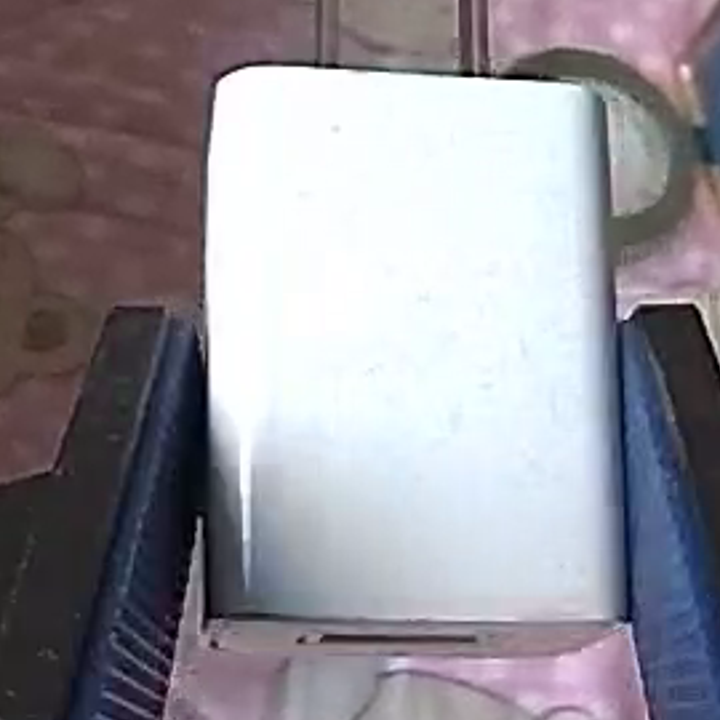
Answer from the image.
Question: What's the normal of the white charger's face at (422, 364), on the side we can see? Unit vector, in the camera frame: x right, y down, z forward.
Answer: [0.09, -0.23, -0.97]

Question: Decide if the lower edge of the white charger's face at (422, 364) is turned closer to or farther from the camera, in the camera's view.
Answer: Closer.

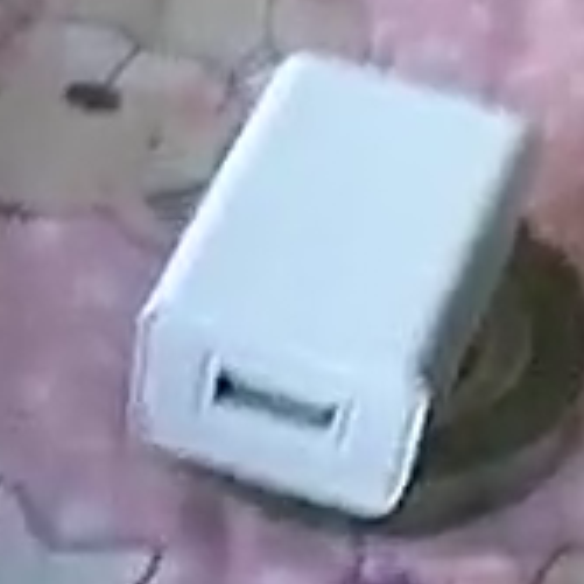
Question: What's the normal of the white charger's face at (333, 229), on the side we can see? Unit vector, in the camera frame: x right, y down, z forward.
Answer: [0.06, -0.68, -0.73]

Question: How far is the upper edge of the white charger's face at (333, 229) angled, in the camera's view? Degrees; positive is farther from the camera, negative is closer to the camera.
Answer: 44

